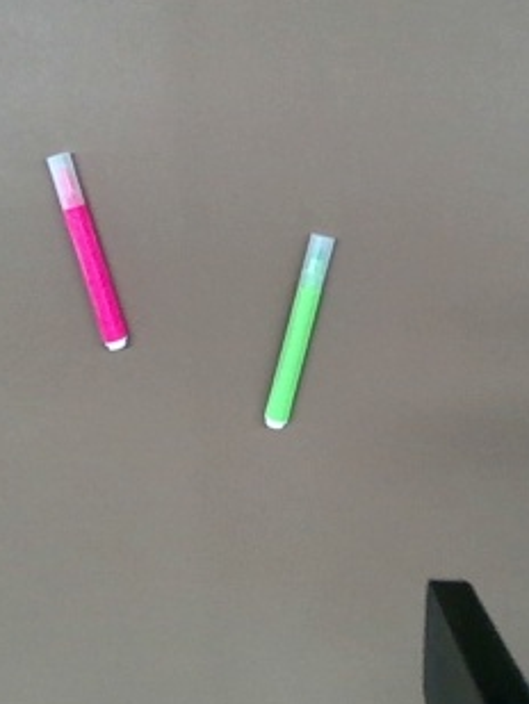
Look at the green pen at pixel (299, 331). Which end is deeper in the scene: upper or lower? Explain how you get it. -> Ends: lower (274, 428); upper (323, 235)
Axis, upper to lower (right, down, forward): x=-0.24, y=0.93, z=0.27
Result: The lower end
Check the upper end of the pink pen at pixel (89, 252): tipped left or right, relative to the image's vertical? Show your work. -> Ends: upper (57, 153); lower (120, 349)
Result: Left
